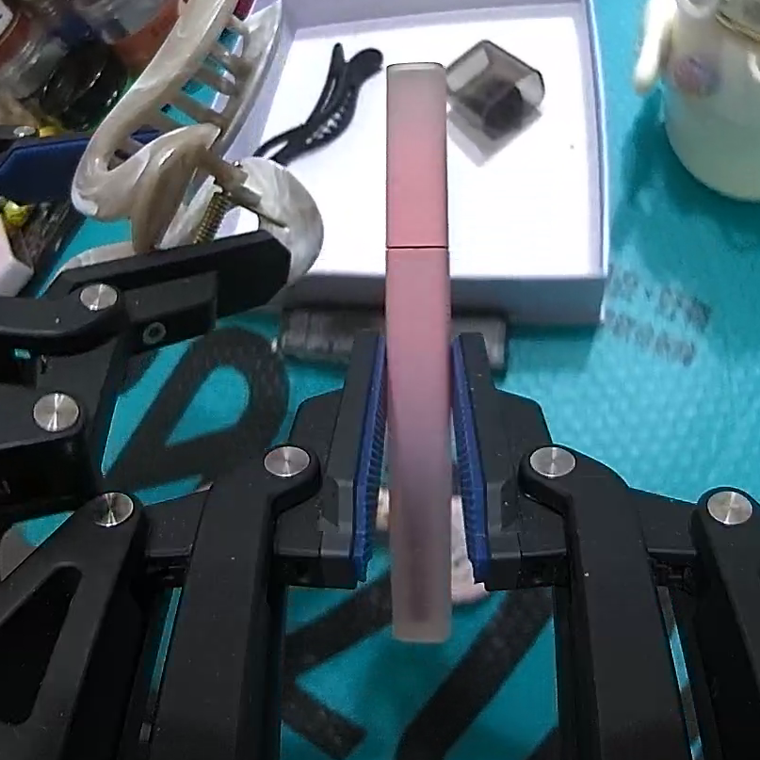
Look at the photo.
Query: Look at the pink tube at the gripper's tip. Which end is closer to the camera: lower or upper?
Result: upper
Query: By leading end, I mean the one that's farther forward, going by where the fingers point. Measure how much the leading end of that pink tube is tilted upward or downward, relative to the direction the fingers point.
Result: 66 degrees up
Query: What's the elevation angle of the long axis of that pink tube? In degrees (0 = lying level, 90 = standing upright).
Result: 19 degrees
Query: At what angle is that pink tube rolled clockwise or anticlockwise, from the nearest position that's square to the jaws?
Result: 1 degree anticlockwise
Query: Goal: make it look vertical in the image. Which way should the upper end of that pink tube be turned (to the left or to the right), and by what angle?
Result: turn it 1 degree right
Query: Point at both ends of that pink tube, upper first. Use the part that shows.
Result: (414, 64) and (423, 642)
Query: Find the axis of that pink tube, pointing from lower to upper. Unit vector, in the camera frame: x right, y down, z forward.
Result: (-0.01, -0.99, -0.15)
